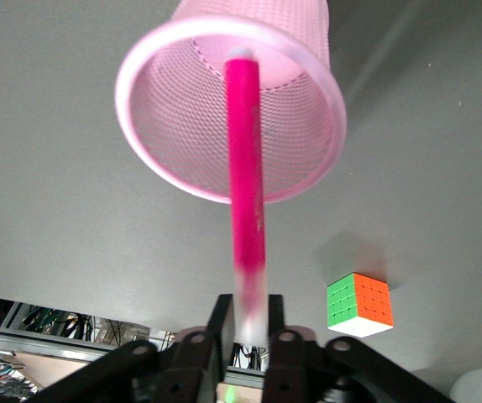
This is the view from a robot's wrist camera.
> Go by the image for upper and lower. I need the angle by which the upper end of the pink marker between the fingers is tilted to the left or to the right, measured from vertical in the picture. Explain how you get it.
Ends: upper (244, 49); lower (250, 346)
Result: to the left by 1 degree
